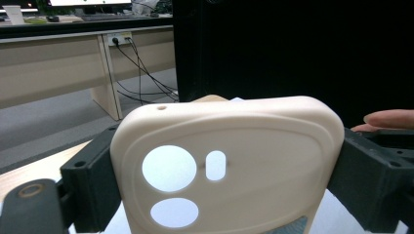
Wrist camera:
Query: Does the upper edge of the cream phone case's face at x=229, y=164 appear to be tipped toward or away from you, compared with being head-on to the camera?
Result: toward
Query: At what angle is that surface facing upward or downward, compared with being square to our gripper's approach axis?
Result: down by 3 degrees
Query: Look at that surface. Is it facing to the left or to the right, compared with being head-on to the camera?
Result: right
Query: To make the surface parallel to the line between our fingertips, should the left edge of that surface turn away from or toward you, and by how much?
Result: turn it away from me by 4 degrees
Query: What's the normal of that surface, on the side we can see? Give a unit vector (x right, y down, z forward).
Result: [0.08, 0.36, -0.93]
